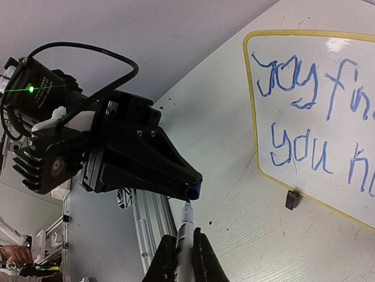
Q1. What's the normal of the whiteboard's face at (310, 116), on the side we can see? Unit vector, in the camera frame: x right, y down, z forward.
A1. x=-0.76, y=0.49, z=-0.42

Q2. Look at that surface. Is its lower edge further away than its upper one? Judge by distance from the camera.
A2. Yep.

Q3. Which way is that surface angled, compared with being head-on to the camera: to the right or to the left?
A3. Left.

